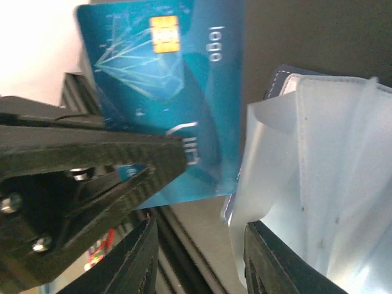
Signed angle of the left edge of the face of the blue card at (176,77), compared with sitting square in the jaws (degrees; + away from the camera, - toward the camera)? -11
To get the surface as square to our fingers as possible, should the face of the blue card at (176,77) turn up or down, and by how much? Turn it up by 5 degrees
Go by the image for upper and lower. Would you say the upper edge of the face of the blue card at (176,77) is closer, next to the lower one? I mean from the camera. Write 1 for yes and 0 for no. 1
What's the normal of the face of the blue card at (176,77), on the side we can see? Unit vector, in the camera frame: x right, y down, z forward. (0.18, 0.50, -0.85)
